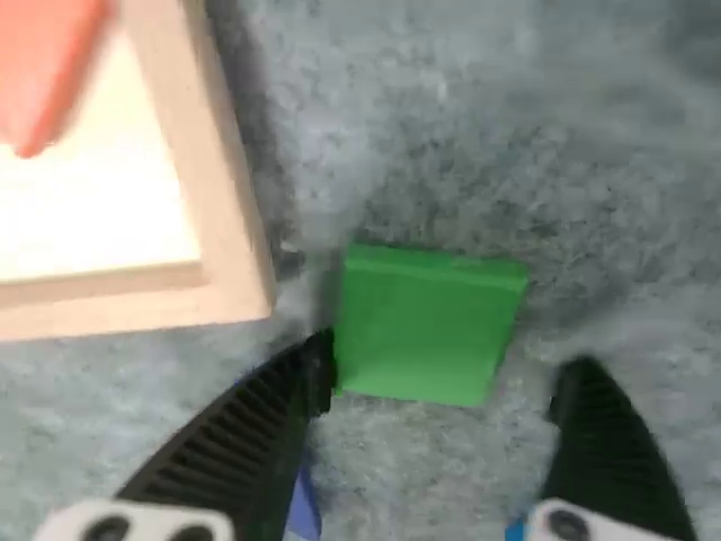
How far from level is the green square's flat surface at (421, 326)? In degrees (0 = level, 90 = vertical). 4°
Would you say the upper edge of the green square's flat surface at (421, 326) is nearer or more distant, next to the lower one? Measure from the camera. nearer
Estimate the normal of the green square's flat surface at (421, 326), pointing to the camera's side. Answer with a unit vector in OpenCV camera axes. (-0.12, 0.58, -0.81)
